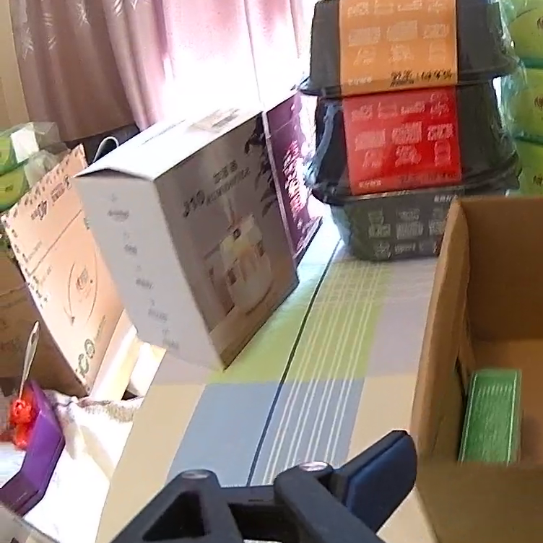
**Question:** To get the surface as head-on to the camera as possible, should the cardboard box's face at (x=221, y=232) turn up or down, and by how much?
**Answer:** Turn it up by 8°.

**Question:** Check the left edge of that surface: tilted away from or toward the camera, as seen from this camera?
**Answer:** Toward the camera.

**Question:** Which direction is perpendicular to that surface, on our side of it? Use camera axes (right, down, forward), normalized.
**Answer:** x=0.76, y=0.13, z=-0.63

